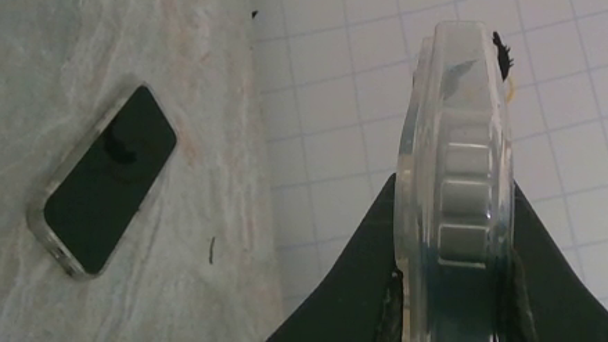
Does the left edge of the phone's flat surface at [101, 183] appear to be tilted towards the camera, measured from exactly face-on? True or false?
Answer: true
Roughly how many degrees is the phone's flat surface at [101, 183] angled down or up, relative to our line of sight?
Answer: up by 10 degrees
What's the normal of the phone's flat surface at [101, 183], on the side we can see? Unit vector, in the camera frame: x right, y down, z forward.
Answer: (0.91, -0.15, -0.38)
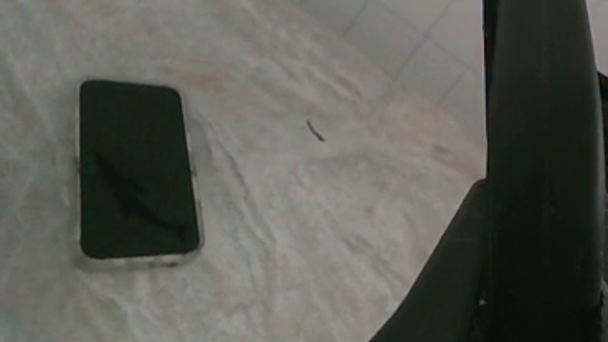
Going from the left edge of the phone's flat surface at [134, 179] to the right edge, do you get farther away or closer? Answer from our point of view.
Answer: farther away
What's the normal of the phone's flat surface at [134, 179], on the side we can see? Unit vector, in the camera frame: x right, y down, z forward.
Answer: (0.41, -0.58, -0.70)
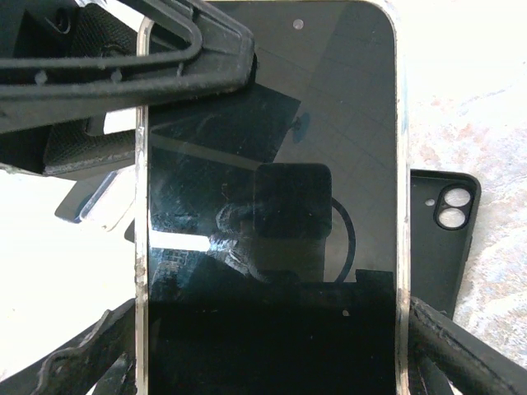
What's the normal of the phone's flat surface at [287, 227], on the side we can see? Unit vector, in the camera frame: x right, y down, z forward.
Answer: (-0.05, -0.05, -1.00)
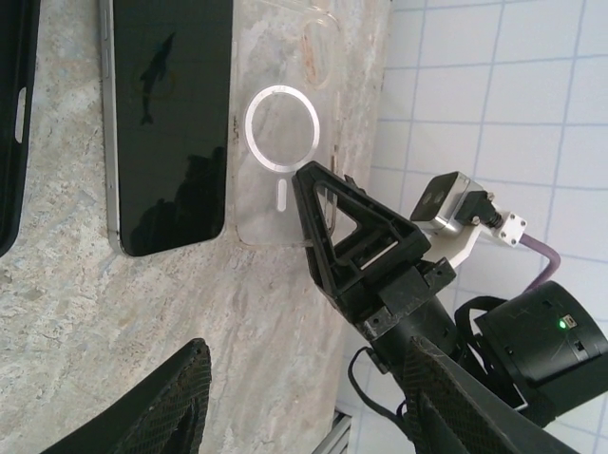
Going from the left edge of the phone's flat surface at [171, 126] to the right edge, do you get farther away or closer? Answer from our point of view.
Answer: farther away
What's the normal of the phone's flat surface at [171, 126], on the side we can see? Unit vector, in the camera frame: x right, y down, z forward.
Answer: (0.86, 0.19, -0.48)
